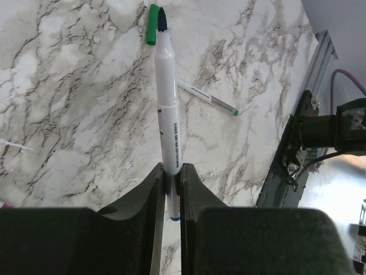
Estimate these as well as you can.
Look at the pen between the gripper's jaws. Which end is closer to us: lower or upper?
The upper end.
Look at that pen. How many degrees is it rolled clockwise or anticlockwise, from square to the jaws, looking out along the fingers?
0 degrees.
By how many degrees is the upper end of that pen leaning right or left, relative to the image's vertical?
Left by 3 degrees.
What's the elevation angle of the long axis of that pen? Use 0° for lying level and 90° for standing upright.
31 degrees.
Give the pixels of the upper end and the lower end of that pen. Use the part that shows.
[162, 8] and [174, 220]
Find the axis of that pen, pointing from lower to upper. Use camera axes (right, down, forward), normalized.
x=-0.01, y=-0.79, z=-0.61
